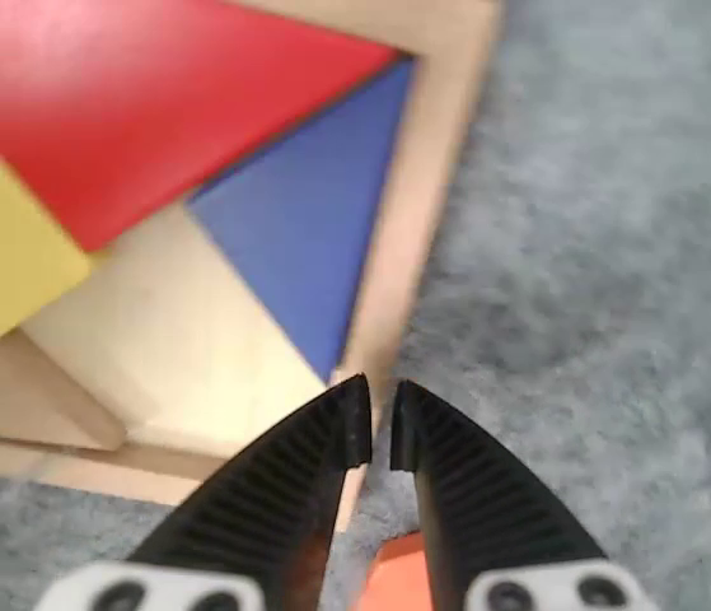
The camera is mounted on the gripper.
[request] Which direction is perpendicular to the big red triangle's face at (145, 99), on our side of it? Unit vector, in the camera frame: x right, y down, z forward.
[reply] (-0.06, 0.42, -0.90)
